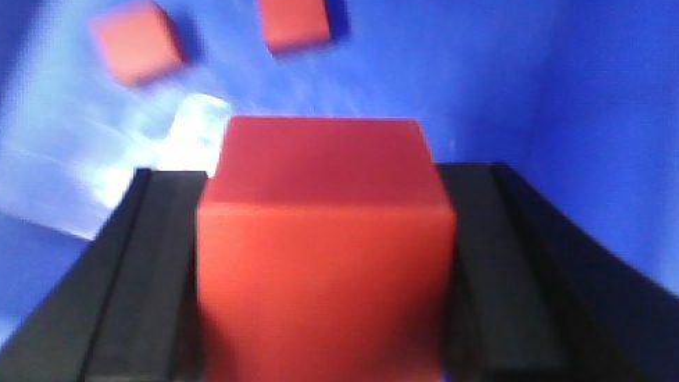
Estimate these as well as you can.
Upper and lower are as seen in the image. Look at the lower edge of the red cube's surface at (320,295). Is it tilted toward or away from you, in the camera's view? Away.
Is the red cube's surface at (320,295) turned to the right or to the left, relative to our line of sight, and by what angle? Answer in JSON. {"direction": "right", "degrees": 7}
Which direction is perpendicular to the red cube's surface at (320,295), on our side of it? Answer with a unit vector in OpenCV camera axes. (0.11, 0.54, -0.83)
